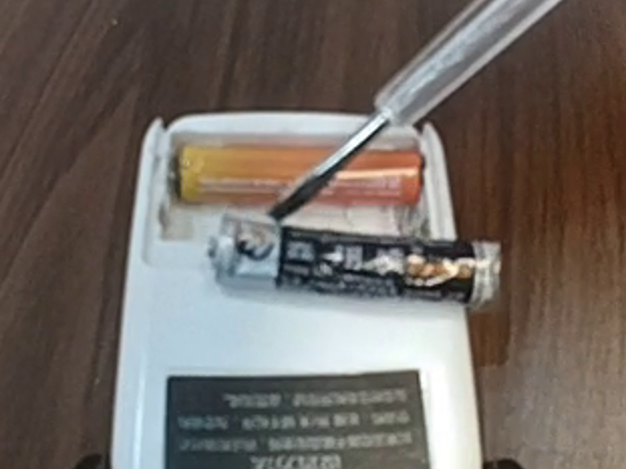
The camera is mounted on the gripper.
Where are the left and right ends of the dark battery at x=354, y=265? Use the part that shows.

x=210, y=250 and x=499, y=276

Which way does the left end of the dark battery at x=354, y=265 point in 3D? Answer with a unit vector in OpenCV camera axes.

x=-0.99, y=-0.09, z=0.08

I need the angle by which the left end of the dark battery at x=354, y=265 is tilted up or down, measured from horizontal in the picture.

5° up

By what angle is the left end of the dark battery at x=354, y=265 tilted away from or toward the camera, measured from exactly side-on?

1° away from the camera

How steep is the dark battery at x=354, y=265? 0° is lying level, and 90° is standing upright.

11°

